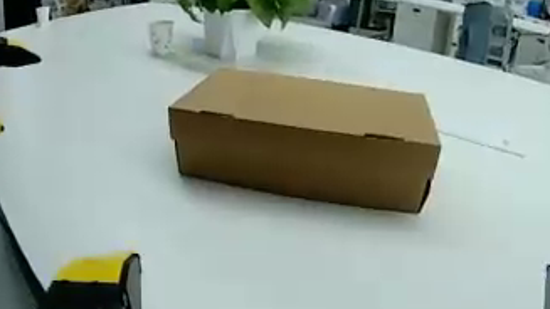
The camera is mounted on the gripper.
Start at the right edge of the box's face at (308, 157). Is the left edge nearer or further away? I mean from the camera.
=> Further away.
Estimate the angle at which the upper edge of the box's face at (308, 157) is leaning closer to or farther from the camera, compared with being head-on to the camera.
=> Closer to the camera by 32°.
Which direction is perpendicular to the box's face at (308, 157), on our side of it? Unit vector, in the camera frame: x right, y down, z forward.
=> [-0.26, 0.51, -0.82]
